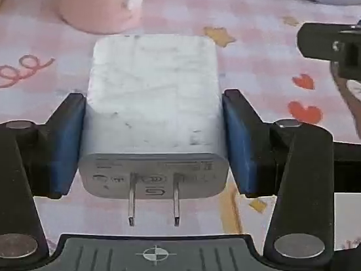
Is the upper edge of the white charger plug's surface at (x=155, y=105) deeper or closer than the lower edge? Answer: deeper
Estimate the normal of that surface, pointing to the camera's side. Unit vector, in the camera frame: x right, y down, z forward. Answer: x=0.02, y=-0.52, z=-0.85
